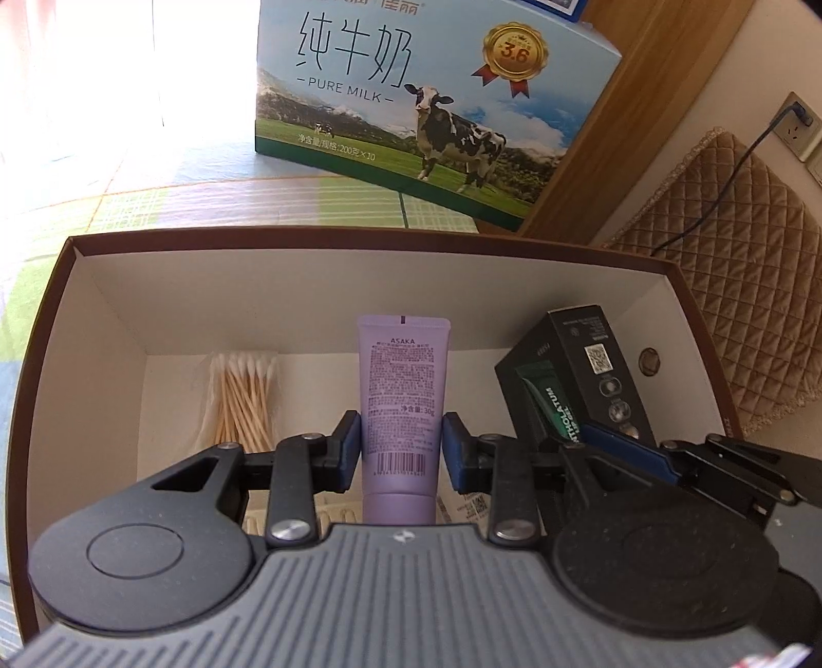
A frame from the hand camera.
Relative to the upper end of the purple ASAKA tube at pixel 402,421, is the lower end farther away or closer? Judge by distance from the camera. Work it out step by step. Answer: Ends: lower 401,525; upper 403,315
Axis, upper to lower (right, down, forward): x=0.00, y=0.92, z=-0.40
Result: Closer.
